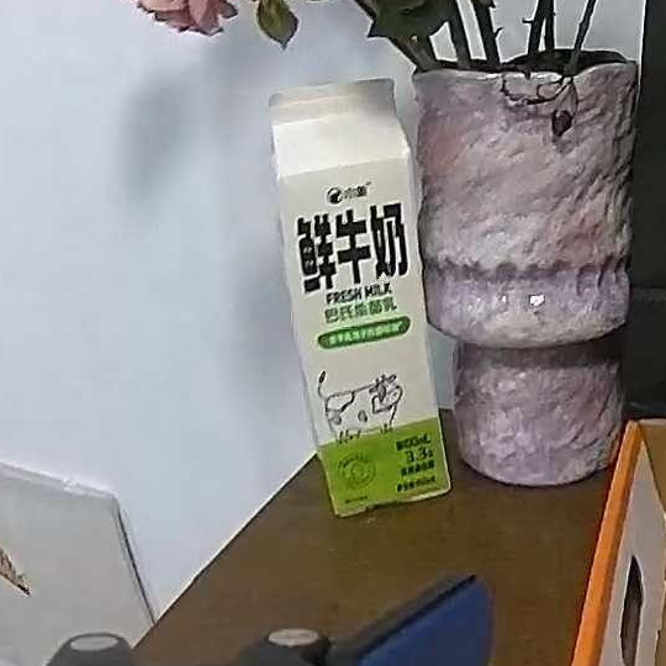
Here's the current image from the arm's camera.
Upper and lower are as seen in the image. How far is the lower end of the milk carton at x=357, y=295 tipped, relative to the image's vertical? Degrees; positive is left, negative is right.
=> -6
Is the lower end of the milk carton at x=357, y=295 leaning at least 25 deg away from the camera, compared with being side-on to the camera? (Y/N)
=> N
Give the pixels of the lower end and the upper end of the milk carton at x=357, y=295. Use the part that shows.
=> x=387, y=506 and x=343, y=83
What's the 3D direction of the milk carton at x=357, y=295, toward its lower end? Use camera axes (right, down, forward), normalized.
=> (0.13, 0.95, 0.30)
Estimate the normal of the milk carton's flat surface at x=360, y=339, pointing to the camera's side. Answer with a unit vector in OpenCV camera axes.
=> (0.11, 0.31, -0.94)
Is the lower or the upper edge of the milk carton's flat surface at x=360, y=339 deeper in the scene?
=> Lower.
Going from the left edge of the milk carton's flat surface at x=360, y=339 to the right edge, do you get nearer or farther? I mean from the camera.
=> Farther.
